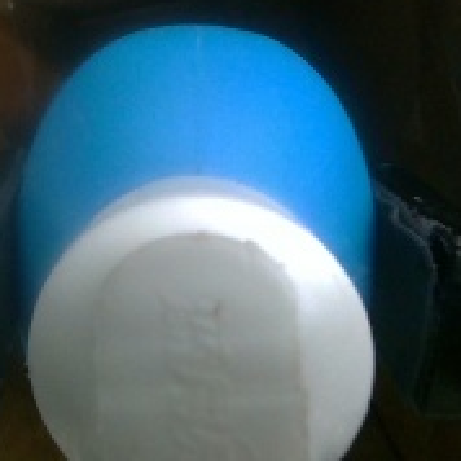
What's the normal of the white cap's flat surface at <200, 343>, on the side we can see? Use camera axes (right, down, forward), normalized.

[0.07, 0.07, -0.99]

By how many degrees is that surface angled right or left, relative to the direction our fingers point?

Left by 7°.

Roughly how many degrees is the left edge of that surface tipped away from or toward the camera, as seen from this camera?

Toward by 1°.

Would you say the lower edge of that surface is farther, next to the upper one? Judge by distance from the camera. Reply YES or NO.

YES

